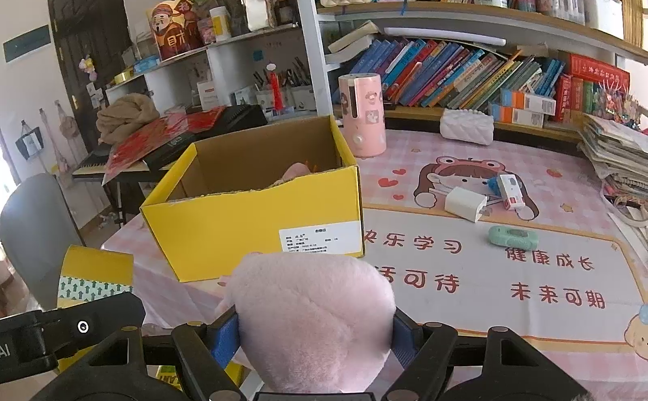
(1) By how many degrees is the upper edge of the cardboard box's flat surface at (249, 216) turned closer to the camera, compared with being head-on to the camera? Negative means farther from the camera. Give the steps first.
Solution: Normal (right, down, forward): (0.10, 0.51, -0.86)
Result: 34
